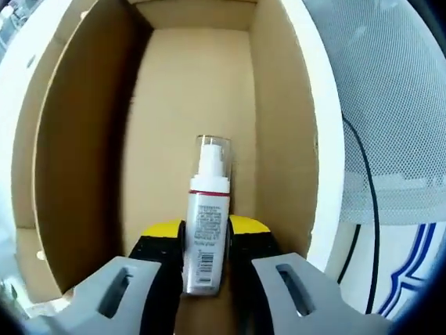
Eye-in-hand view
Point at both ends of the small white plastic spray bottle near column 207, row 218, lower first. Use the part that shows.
column 200, row 296 and column 214, row 137
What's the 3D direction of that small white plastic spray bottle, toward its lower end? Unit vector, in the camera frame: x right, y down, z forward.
[-0.06, 0.97, -0.24]
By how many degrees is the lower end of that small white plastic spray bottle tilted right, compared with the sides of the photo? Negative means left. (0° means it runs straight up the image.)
-5
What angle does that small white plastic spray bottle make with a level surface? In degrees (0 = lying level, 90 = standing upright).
13°
